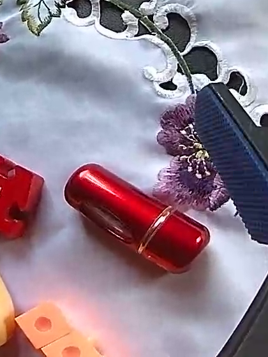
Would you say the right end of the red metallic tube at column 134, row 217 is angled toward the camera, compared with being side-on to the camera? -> yep
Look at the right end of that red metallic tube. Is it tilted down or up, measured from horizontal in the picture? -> down
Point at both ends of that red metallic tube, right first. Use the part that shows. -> column 197, row 257 and column 72, row 174
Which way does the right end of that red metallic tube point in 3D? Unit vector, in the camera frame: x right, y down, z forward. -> (0.79, 0.54, -0.28)
